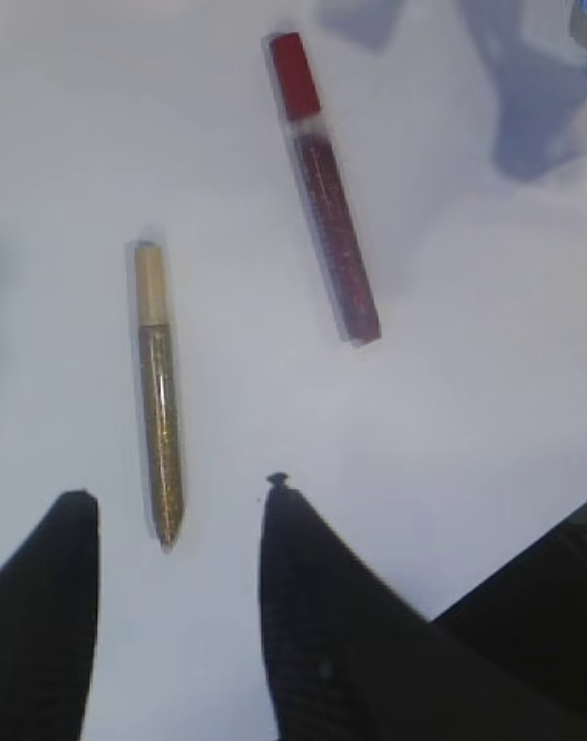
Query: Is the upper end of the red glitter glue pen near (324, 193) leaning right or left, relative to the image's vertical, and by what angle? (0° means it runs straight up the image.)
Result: left by 15°
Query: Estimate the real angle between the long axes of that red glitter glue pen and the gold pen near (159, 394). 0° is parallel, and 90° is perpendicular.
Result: 13°
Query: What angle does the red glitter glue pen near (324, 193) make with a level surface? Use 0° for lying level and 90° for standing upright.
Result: 2°
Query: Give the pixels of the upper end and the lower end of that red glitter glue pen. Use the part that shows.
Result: (282, 34) and (365, 342)
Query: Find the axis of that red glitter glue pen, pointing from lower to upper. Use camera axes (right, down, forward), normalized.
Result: [-0.27, -0.94, -0.20]
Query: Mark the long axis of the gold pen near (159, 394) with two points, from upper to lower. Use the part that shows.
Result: (147, 242) and (171, 551)
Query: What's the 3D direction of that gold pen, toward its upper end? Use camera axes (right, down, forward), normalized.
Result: [-0.05, -0.98, -0.18]
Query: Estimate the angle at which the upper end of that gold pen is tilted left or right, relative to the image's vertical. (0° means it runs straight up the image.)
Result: left by 5°
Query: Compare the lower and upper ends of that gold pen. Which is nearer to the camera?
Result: upper
